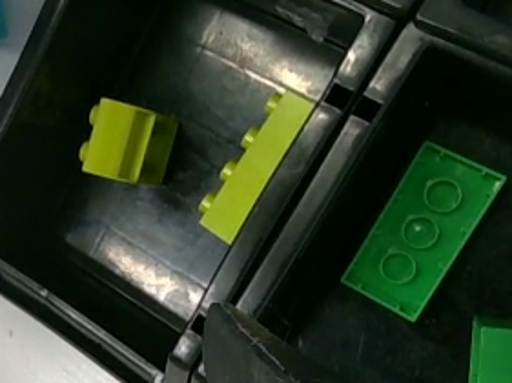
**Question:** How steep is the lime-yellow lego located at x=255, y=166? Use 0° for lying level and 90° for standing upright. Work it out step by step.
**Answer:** Ends: upper x=299, y=96; lower x=212, y=234
Axis, lower to upper (right, down, forward): (0.52, -0.85, -0.09)
Up: (-0.21, -0.03, -0.98)
Result: 0°

